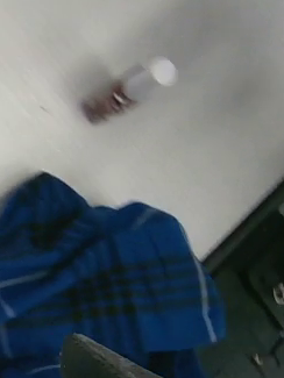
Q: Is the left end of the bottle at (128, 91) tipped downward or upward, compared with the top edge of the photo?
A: Down.
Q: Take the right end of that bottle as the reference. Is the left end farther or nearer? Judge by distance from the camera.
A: Farther.
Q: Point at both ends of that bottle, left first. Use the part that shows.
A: (86, 117) and (173, 62)
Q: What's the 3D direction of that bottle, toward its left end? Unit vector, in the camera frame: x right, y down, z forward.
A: x=-0.63, y=0.22, z=0.74
